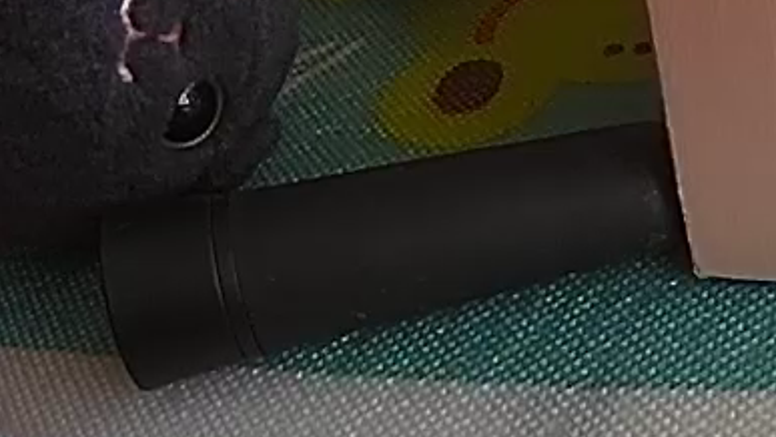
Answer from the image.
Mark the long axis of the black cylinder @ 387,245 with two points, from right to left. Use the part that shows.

676,179 and 102,311

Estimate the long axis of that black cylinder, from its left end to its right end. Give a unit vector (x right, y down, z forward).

[0.97, -0.22, -0.06]

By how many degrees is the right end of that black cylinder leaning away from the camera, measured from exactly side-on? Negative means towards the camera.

-4

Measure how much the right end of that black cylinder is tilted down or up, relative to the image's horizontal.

13° up.

